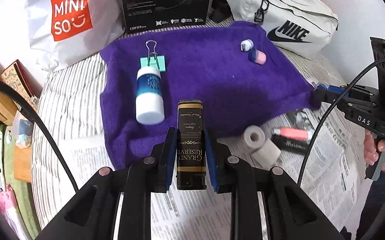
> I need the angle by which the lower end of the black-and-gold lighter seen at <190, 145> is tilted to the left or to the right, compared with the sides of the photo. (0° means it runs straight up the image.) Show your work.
Ends: lower <190, 190>; upper <190, 99>
Result: 0 degrees
